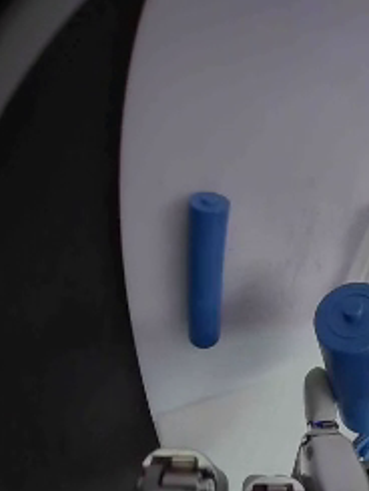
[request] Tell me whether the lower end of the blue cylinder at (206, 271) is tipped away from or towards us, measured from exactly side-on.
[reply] away
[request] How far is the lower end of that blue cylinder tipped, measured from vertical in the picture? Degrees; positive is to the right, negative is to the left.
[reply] -3
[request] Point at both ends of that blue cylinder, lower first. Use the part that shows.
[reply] (204, 347) and (212, 193)
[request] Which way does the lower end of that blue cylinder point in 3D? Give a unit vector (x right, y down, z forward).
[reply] x=0.00, y=0.89, z=0.46
